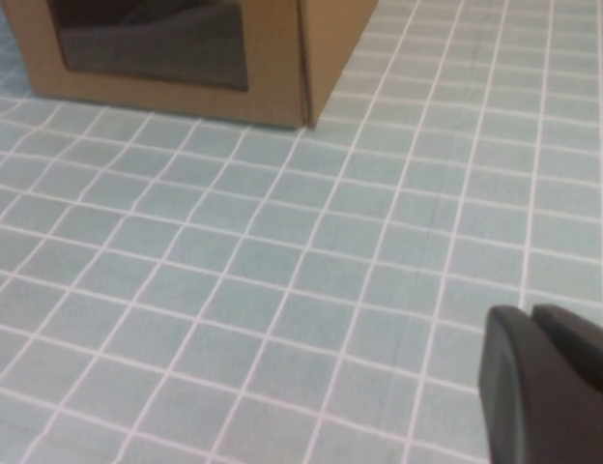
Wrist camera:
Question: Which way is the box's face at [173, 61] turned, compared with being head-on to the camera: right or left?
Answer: Left

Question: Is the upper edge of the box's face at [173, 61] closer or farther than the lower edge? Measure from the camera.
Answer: Closer

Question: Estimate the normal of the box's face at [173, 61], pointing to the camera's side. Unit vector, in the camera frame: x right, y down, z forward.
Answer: x=-0.31, y=0.67, z=-0.68

